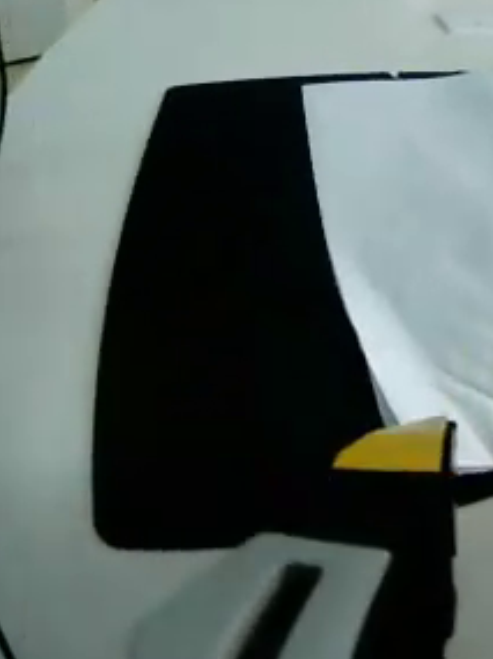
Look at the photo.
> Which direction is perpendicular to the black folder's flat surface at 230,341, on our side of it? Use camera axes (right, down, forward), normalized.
[-0.17, -0.58, -0.80]
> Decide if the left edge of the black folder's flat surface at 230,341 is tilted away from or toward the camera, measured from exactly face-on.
away from the camera
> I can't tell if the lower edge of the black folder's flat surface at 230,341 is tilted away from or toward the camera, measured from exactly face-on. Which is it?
toward the camera
